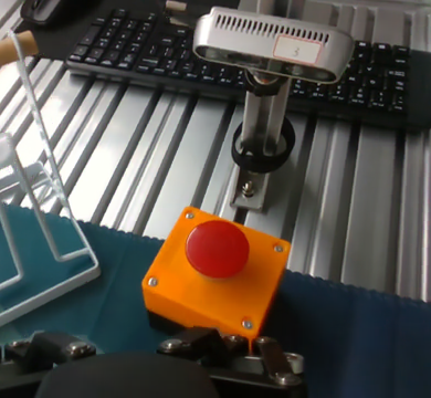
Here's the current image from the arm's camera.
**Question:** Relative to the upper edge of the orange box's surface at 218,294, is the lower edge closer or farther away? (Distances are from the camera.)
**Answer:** Closer.

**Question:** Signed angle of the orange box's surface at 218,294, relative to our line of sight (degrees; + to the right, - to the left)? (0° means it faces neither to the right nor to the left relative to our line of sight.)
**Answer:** 2

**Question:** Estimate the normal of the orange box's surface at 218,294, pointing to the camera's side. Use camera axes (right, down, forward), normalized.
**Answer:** [0.02, -0.61, -0.79]

